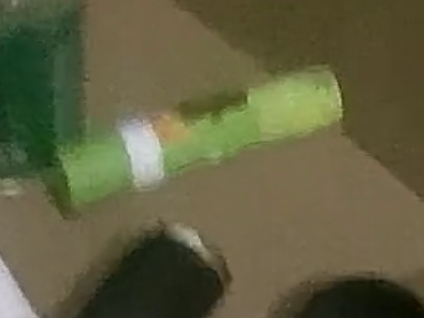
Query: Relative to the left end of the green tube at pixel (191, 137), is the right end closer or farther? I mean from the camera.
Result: farther
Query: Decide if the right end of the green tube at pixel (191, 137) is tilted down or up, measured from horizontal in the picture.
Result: up
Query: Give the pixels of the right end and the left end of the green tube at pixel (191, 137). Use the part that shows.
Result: (341, 90) and (44, 192)
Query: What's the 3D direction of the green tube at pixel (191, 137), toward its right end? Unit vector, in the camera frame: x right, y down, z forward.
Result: [0.90, -0.29, 0.33]
